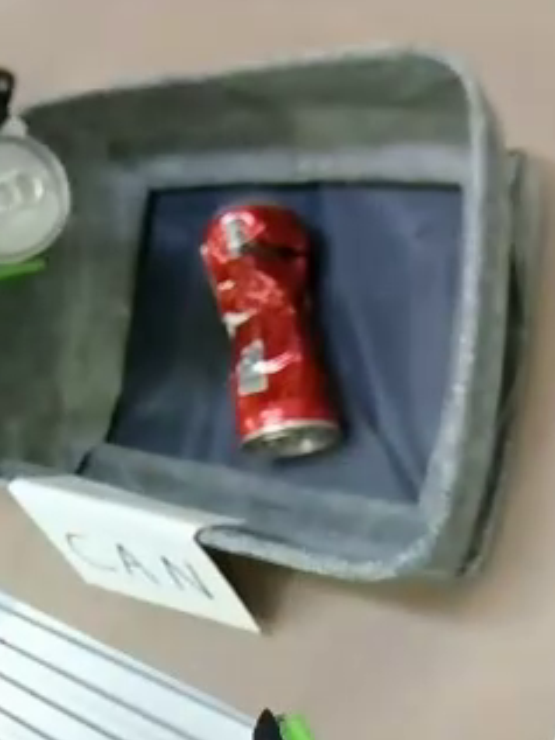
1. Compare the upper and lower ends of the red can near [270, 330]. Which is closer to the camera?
lower
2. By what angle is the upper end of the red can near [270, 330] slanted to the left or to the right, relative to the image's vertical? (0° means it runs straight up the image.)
11 deg left
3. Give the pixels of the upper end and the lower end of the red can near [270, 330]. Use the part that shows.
[243, 204] and [293, 457]
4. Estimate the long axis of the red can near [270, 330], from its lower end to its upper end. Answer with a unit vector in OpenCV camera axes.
(-0.17, -0.93, 0.34)
